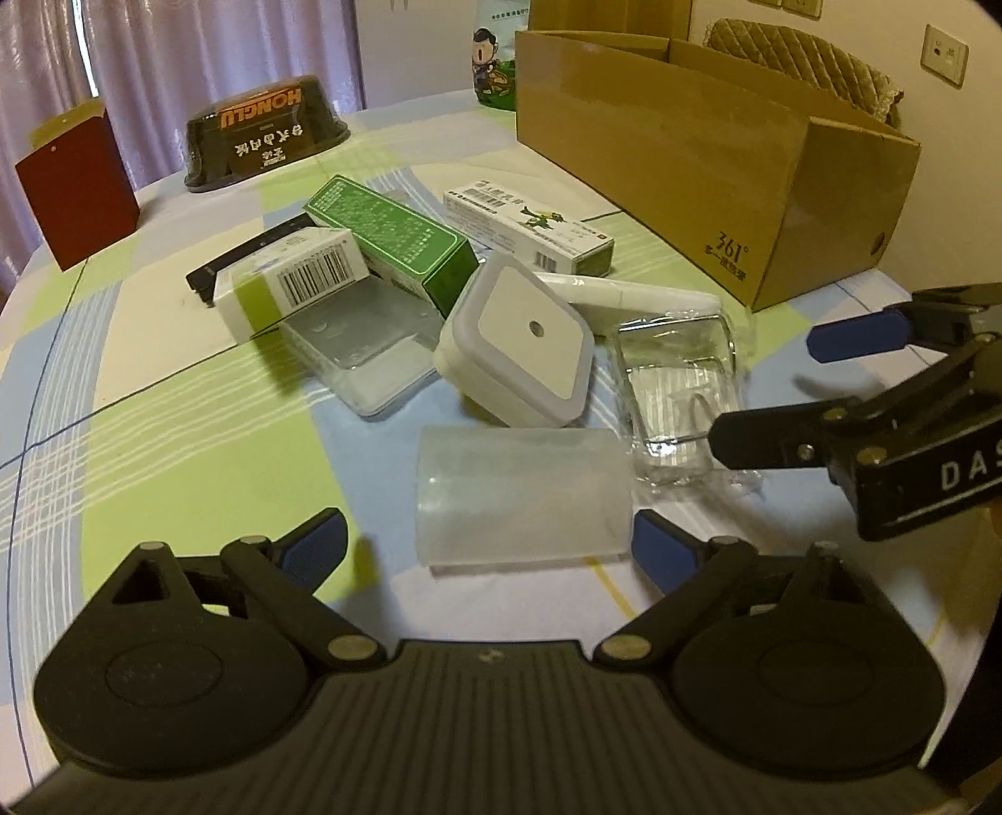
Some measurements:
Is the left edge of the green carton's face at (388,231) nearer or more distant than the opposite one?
more distant
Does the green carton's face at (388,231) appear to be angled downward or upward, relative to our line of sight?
up
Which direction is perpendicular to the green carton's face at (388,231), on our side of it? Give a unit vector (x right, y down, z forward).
x=-0.21, y=-0.35, z=-0.91
